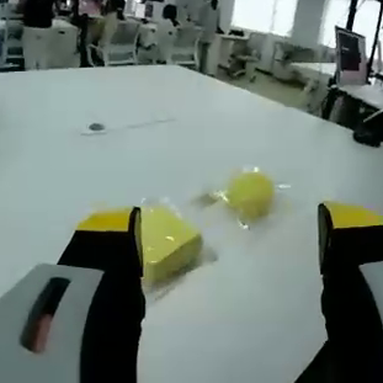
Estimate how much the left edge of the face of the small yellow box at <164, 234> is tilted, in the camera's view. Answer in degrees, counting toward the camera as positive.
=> 2
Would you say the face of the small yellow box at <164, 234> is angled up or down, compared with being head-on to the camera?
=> Up
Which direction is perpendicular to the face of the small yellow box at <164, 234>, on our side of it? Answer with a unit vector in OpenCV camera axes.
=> x=0.09, y=-0.78, z=-0.62
